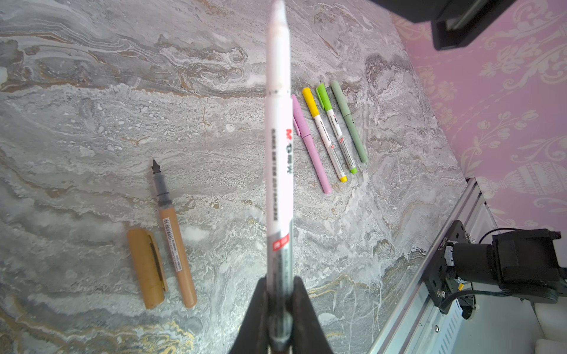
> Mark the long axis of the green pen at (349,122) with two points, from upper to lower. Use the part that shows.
(333,80) and (365,163)
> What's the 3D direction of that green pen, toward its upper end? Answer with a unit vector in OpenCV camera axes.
(-0.38, -0.92, 0.00)
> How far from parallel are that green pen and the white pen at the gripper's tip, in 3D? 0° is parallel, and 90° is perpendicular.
23 degrees
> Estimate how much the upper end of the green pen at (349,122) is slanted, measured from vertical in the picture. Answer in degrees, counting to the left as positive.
21
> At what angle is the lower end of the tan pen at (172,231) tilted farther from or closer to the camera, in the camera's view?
0 degrees
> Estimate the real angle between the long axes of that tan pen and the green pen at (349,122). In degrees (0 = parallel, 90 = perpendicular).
6 degrees
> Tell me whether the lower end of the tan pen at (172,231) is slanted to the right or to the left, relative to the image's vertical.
to the right
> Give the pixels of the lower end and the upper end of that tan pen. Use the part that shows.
(192,307) and (153,160)
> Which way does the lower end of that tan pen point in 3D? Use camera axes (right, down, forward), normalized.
(0.32, 0.94, -0.07)
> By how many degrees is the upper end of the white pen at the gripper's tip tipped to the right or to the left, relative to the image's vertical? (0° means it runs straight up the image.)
0 degrees
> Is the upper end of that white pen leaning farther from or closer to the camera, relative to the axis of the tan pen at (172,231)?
closer to the camera
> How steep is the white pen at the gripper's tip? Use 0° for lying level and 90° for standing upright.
19 degrees
